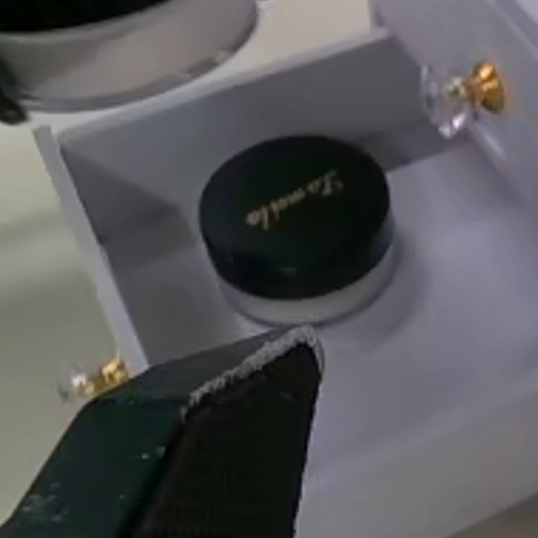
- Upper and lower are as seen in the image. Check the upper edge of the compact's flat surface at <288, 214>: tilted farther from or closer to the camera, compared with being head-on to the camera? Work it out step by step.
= Normal (right, down, forward): (-0.11, -0.57, -0.81)
Result: Farther from the camera.
